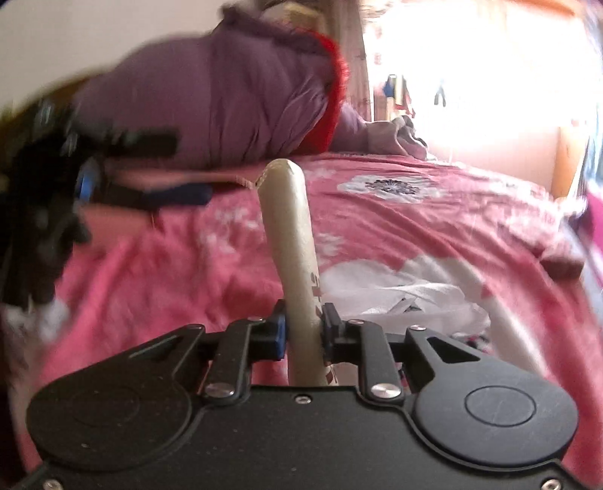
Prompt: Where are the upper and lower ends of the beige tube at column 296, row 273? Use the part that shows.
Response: column 280, row 158 and column 313, row 386

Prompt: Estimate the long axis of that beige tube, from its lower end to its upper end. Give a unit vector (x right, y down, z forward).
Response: (-0.15, -0.99, 0.07)

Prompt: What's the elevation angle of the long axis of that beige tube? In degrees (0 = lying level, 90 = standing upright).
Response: 59°

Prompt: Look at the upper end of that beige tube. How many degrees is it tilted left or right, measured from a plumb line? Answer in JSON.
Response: {"direction": "left", "degrees": 7}

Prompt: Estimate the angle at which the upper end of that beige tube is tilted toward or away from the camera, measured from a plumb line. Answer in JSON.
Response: {"direction": "away", "degrees": 30}

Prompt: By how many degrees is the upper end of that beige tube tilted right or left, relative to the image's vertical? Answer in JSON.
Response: {"direction": "left", "degrees": 8}

